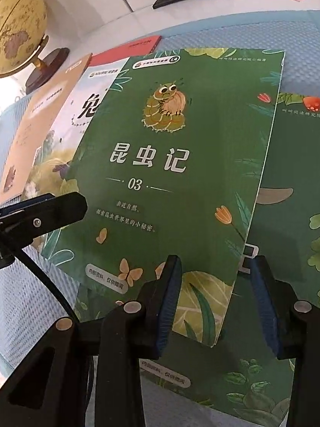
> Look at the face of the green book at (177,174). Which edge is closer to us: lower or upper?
Lower
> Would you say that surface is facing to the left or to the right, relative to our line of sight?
Left
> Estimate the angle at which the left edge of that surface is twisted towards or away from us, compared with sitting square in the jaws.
Away by 15°
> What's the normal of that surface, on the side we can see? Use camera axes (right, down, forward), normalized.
x=-0.44, y=-0.27, z=-0.86
